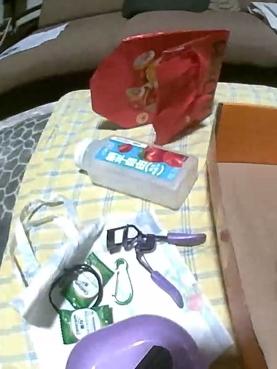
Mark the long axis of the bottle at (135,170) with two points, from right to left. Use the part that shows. (193,189) and (78,152)
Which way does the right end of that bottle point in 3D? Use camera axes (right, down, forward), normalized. (0.85, 0.31, -0.42)
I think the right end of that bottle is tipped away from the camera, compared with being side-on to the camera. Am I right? no
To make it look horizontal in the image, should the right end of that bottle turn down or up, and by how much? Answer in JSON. {"turn": "up", "degrees": 18}
